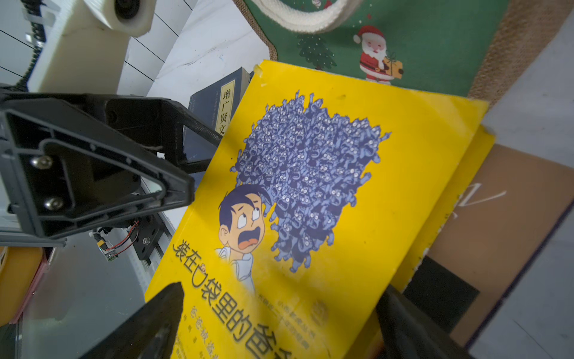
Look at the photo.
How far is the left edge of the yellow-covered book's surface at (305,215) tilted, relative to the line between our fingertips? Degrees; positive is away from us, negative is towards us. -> 31
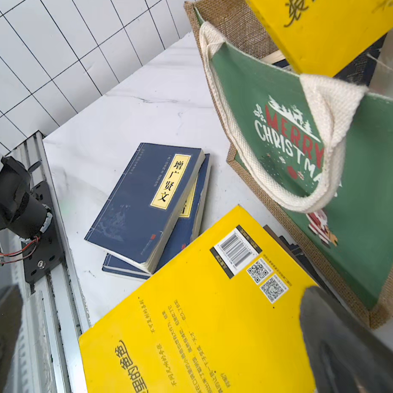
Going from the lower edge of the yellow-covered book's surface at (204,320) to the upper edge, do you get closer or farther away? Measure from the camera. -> farther away
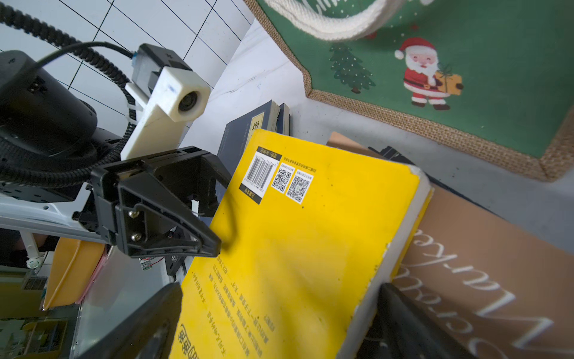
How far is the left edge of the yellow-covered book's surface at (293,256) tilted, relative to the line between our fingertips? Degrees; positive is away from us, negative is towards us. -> 40
